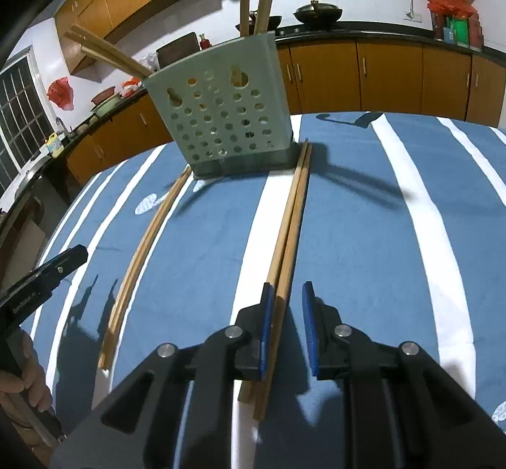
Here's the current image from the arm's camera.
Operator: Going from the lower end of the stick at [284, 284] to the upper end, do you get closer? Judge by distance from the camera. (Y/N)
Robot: N
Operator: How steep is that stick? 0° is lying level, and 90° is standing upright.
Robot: 1°
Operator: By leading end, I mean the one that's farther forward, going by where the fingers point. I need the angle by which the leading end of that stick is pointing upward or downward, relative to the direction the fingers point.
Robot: 39° upward
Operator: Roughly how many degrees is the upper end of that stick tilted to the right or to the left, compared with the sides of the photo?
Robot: 10° to the right
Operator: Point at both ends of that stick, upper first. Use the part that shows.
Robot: [309, 144] and [258, 420]
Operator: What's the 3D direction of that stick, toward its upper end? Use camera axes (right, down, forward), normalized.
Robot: [0.25, -0.79, 0.56]
